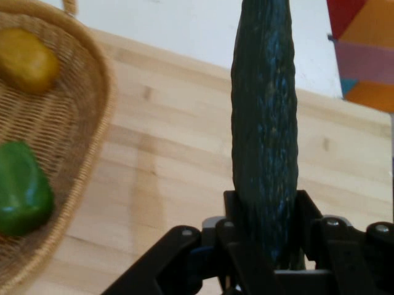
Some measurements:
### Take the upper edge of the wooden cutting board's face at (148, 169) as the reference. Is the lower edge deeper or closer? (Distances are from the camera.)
closer

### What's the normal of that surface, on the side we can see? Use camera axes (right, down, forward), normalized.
[0.17, -0.44, -0.88]

